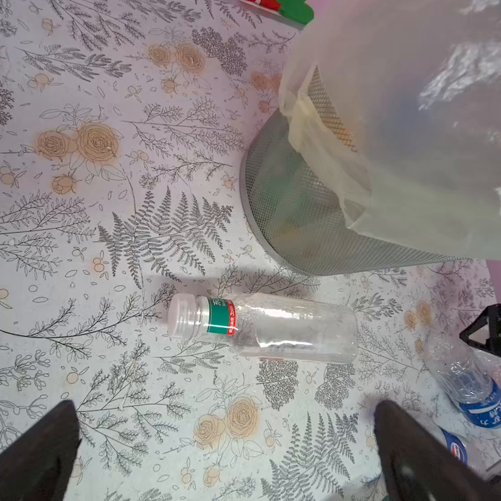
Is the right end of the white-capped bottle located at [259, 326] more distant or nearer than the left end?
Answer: more distant
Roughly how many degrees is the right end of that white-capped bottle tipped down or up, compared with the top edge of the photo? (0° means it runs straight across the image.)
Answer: down by 10 degrees
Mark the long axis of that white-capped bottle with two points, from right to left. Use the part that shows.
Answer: [357, 342] and [167, 311]
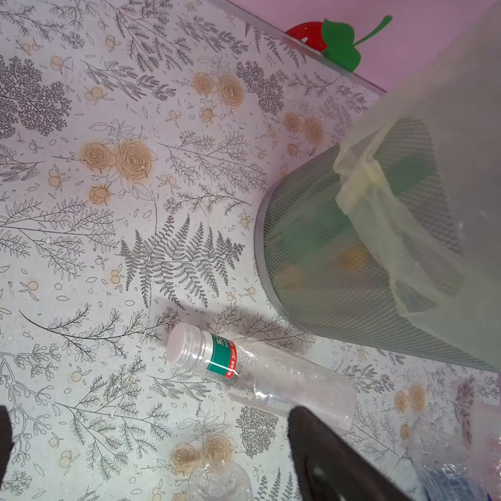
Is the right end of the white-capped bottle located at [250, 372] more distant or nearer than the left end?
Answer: more distant
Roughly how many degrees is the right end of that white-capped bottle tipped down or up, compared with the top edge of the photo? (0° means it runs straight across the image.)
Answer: down by 22 degrees
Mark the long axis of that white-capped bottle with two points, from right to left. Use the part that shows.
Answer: [354, 414] and [168, 339]
